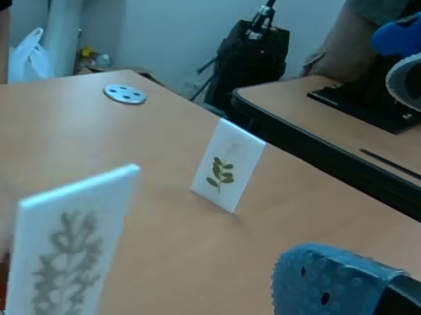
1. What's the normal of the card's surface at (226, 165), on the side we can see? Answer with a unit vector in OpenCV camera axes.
[-0.44, 0.23, -0.87]
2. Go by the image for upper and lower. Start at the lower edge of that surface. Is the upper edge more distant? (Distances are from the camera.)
no
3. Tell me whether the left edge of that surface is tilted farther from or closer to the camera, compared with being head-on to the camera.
farther from the camera
